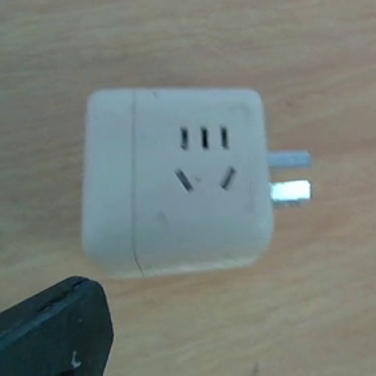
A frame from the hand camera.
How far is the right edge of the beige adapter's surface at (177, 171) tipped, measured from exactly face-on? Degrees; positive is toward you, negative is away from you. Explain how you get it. Normal (right, down, forward): (0.01, -0.27, -0.96)
Result: 0
